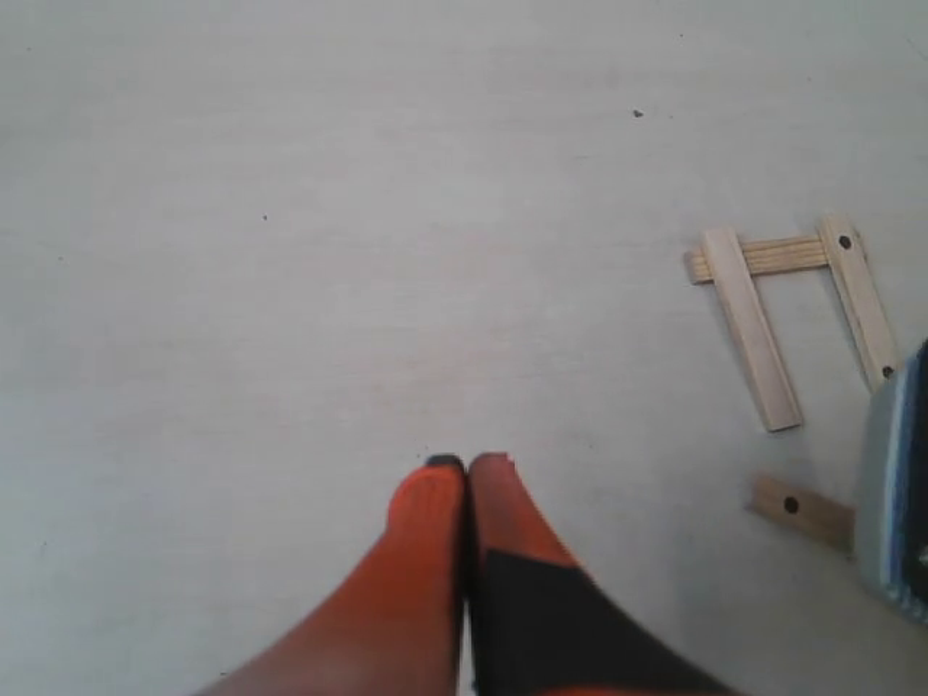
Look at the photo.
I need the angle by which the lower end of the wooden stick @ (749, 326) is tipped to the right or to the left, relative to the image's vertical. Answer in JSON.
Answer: {"direction": "right", "degrees": 19}
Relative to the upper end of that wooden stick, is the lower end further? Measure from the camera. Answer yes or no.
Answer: no
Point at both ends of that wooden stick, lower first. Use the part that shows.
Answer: (785, 428) and (716, 228)
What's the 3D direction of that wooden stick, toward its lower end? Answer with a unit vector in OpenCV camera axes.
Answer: (0.17, 0.93, -0.32)
